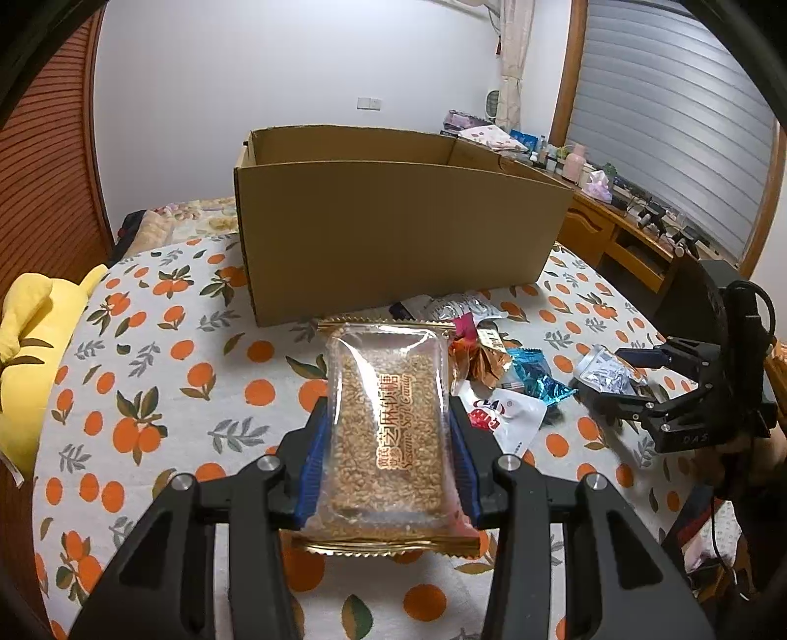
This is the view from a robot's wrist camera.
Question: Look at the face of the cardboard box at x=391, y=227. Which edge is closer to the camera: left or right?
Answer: The left edge.

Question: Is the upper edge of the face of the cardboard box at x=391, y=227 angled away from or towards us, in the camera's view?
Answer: Towards us.

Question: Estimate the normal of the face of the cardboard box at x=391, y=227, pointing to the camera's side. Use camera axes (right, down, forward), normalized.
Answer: (0.39, 0.68, -0.62)

